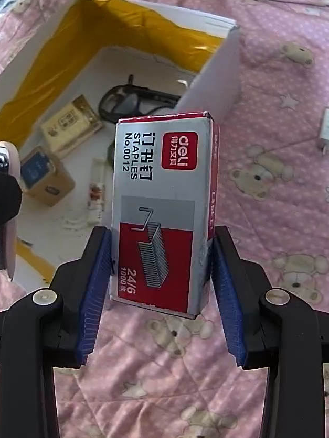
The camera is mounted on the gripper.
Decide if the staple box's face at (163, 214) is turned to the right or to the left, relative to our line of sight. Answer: left
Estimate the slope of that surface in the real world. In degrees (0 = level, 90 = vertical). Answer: 22 degrees
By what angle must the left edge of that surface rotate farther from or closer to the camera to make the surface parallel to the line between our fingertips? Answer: turn it 26 degrees closer to the camera
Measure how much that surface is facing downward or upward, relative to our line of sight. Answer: 4 degrees down
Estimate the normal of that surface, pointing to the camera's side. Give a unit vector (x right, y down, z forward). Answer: [-0.42, 0.08, -0.90]
